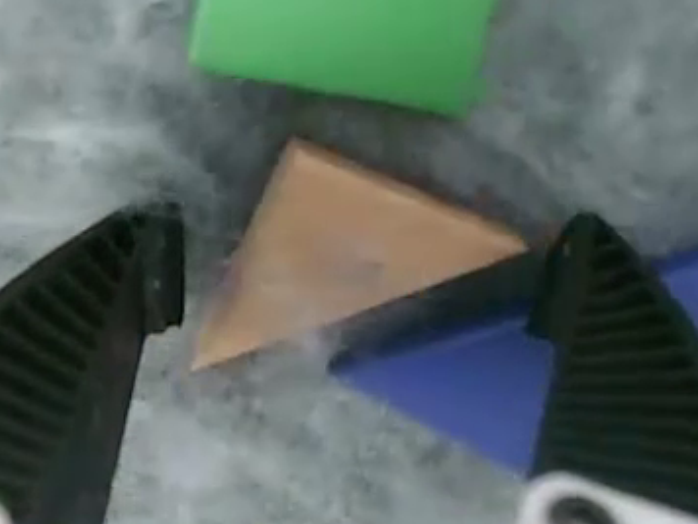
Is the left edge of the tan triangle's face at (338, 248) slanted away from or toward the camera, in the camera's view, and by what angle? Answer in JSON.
{"direction": "toward", "degrees": 7}
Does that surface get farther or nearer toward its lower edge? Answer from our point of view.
Farther
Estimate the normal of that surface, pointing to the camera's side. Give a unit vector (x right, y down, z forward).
[0.11, 0.50, -0.86]
